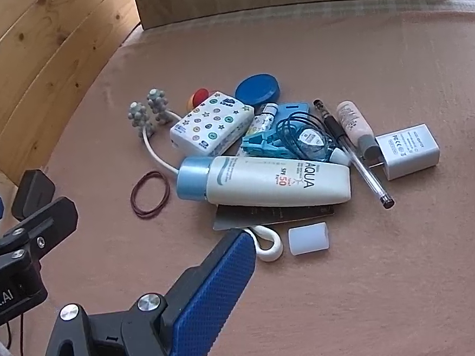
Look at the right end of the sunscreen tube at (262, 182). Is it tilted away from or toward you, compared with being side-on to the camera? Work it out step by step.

Ends: right (350, 183); left (176, 179)
Axis, left to right (right, down, forward): (0.97, 0.01, -0.25)
Result: Toward me

